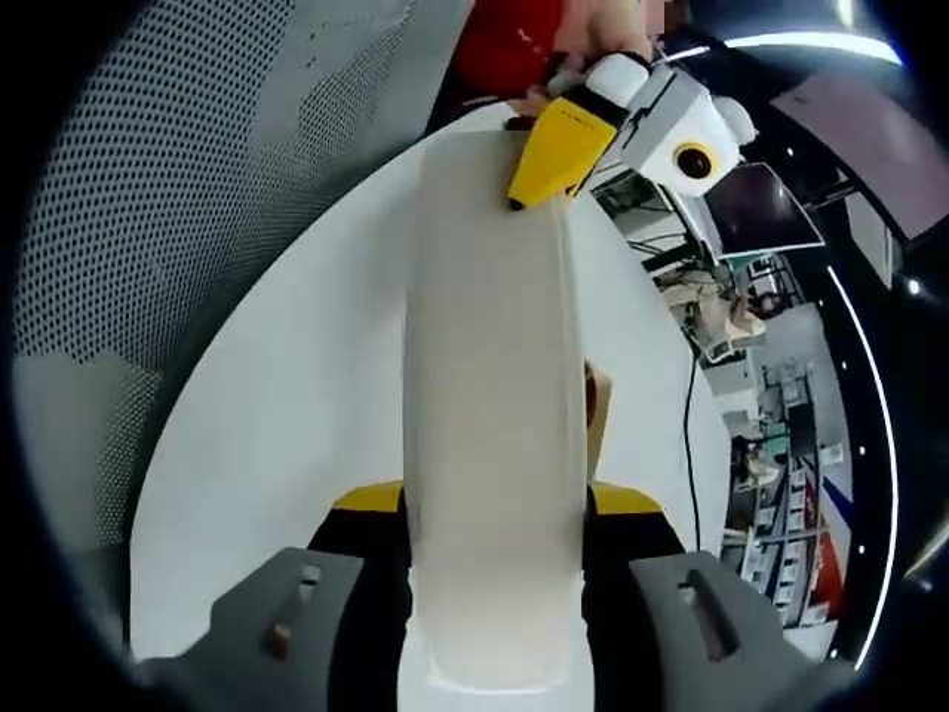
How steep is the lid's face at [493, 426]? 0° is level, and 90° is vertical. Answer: 42°
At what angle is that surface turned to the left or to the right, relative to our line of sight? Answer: 3° to the left
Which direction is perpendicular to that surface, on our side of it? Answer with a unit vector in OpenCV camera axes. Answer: [-0.10, -0.18, -0.98]
